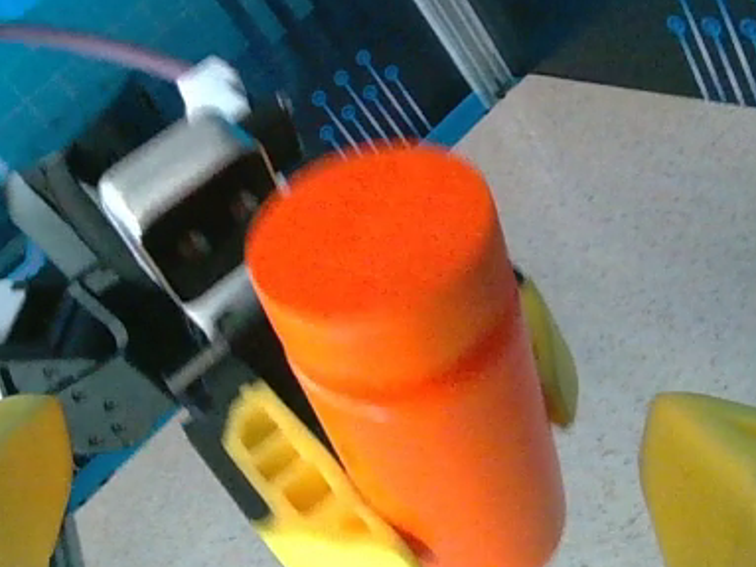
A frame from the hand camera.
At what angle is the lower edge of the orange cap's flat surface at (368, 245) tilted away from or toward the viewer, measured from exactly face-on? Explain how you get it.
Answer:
Normal (right, down, forward): x=-0.22, y=-0.63, z=-0.75
Result: 43 degrees toward the viewer
